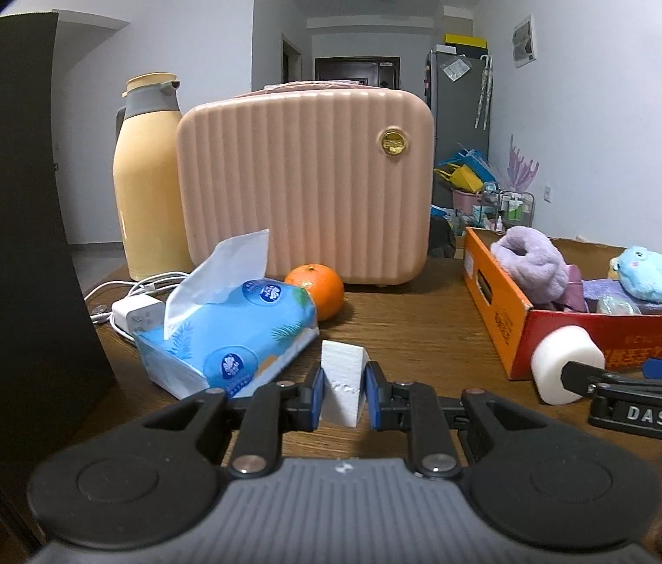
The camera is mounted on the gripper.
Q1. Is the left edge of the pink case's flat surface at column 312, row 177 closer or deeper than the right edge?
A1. deeper

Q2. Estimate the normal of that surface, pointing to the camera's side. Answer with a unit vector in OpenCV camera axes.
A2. [-0.11, 0.43, -0.90]

